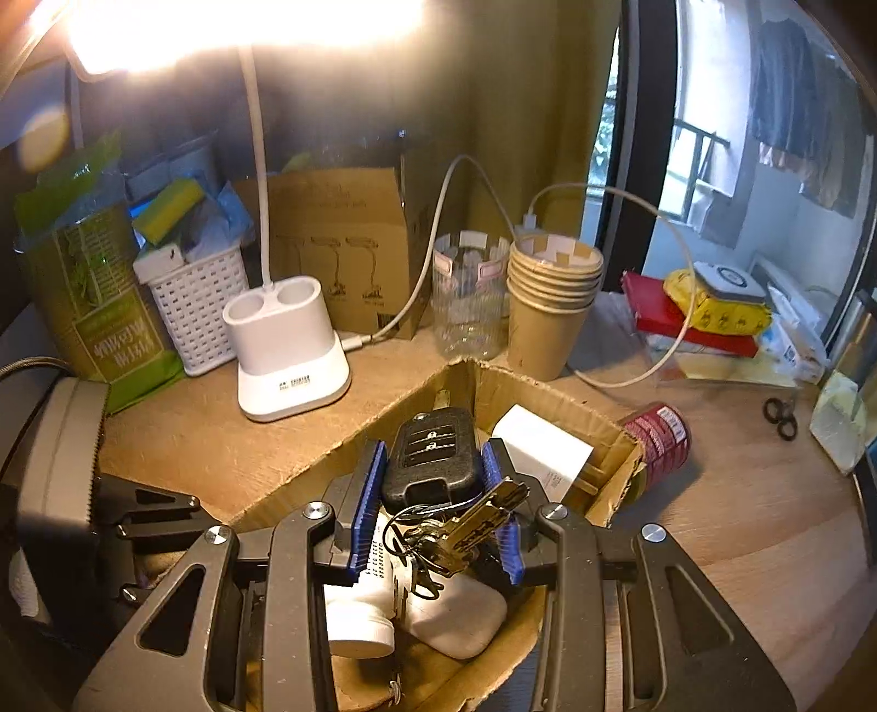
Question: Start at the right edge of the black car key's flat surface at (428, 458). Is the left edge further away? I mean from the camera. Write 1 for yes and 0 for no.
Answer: 1

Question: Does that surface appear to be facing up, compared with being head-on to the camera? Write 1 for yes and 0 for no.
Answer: 1

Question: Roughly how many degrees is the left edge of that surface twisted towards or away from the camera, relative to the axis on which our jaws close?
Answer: away by 10 degrees

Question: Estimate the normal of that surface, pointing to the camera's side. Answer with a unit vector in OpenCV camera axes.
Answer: x=-0.17, y=-0.93, z=-0.32

